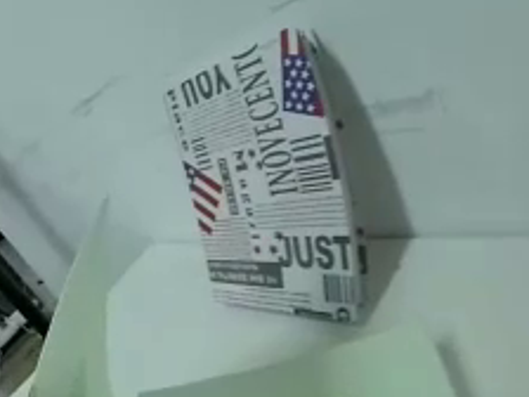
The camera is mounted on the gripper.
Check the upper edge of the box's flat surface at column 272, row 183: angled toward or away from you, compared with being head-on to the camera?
toward
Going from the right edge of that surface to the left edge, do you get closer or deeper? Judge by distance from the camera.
deeper
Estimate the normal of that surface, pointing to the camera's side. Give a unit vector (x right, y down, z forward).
[-0.52, 0.21, -0.83]
